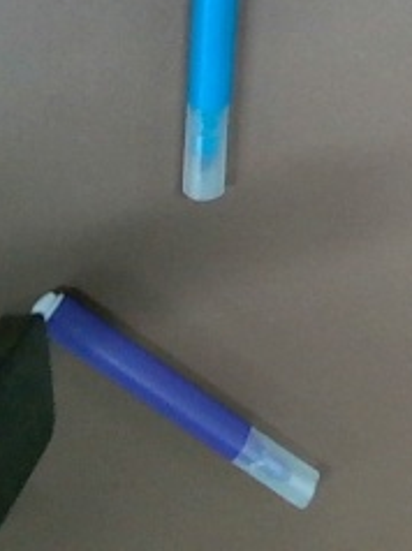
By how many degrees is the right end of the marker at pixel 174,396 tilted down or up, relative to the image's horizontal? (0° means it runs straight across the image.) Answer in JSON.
{"direction": "down", "degrees": 34}

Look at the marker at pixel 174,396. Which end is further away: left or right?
The right end

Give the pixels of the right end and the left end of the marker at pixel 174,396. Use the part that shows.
315,492 and 37,302

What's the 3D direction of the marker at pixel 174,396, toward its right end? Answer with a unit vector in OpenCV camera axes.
x=0.79, y=0.57, z=0.21

